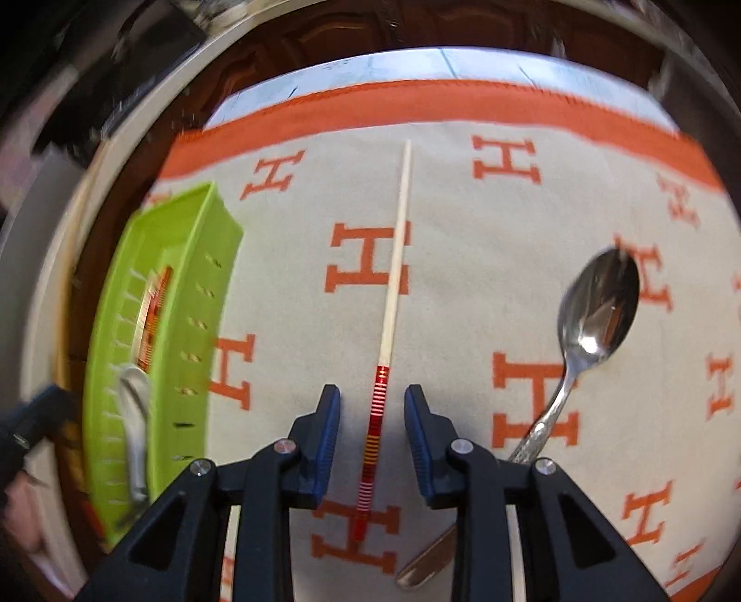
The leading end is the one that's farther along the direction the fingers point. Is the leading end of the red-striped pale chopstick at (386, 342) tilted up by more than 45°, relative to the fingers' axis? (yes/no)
yes
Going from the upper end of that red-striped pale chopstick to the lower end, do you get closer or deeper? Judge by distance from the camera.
closer
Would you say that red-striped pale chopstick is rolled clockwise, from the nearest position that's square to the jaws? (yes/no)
yes
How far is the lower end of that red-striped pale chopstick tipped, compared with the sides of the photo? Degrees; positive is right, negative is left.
-7
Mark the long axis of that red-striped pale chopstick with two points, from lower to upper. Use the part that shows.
(357, 541) and (409, 140)
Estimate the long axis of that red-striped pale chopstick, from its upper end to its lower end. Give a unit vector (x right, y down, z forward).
(-0.14, 0.94, -0.30)
